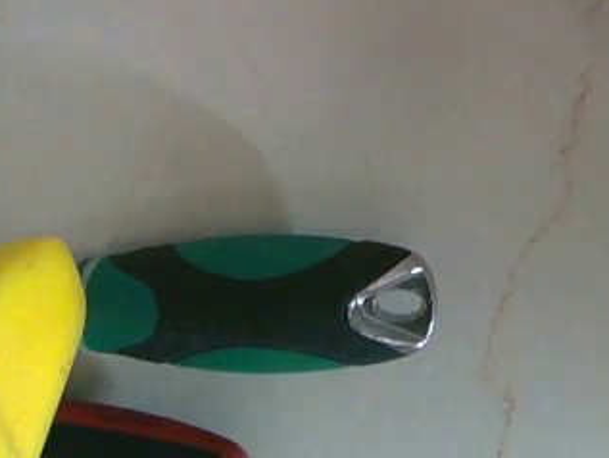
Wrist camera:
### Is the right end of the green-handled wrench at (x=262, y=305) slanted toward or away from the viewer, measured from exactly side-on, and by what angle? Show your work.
Ends: right (x=433, y=302); left (x=77, y=308)
Axis, left to right (right, down, forward): [0.99, 0.01, -0.13]
Result: toward by 11 degrees

